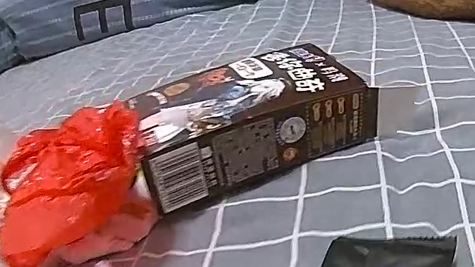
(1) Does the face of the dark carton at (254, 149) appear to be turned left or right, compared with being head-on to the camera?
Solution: right
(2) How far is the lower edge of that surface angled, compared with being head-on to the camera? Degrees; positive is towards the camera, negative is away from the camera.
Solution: -26
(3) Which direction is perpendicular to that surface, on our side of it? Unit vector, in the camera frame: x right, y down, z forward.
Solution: x=0.31, y=0.37, z=-0.87
